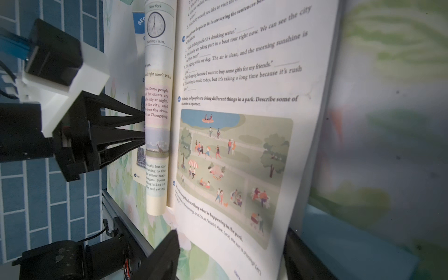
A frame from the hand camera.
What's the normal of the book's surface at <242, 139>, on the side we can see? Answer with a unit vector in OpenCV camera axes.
x=-0.67, y=0.03, z=-0.75
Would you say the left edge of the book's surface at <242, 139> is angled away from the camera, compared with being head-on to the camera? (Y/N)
Y
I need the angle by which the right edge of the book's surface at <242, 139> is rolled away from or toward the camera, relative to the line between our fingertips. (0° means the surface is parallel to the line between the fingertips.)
toward the camera by 41 degrees
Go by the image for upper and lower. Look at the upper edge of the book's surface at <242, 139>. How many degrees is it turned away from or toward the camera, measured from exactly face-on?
toward the camera by 2 degrees
